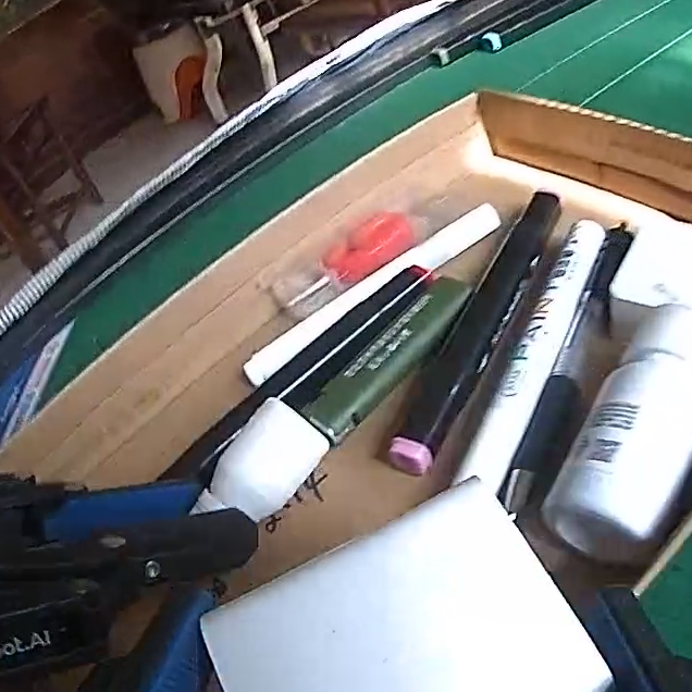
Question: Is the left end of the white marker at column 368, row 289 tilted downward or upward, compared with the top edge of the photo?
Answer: down

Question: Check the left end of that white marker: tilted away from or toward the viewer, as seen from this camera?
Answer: toward

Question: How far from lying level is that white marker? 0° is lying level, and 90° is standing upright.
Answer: 1 degree

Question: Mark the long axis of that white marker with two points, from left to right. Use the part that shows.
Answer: column 242, row 372 and column 496, row 210

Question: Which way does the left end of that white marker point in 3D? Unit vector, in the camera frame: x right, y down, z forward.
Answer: (-0.82, 0.54, -0.19)

